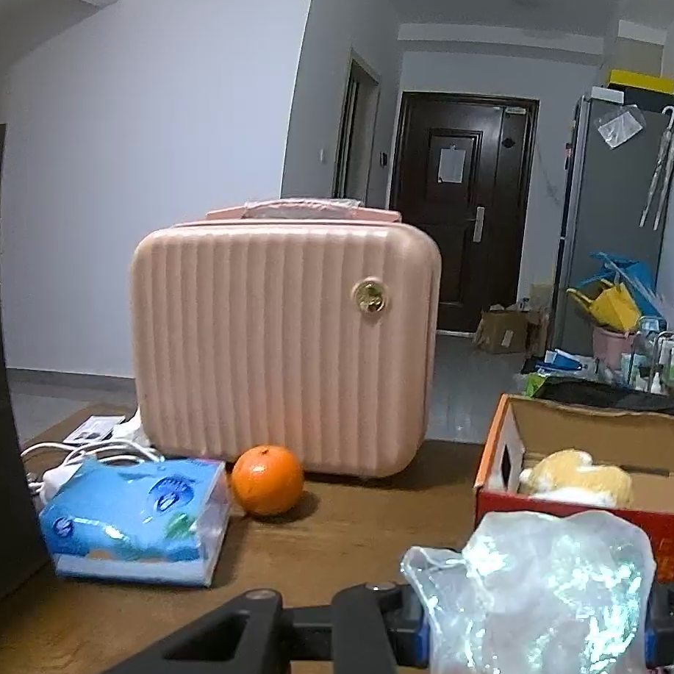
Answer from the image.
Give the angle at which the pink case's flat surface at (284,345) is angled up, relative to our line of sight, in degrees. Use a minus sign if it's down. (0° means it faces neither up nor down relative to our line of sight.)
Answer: -13
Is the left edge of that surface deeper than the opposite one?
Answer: yes
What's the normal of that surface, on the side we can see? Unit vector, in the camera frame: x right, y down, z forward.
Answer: x=-0.26, y=0.20, z=-0.94
